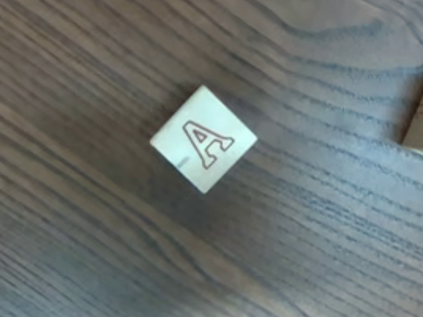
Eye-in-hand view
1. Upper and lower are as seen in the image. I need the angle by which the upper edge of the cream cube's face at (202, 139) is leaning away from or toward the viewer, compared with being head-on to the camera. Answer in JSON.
{"direction": "toward", "degrees": 3}
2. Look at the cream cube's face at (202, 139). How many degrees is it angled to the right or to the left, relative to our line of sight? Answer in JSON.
{"direction": "left", "degrees": 2}
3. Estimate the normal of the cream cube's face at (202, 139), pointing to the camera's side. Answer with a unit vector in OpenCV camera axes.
[-0.02, 0.09, -1.00]
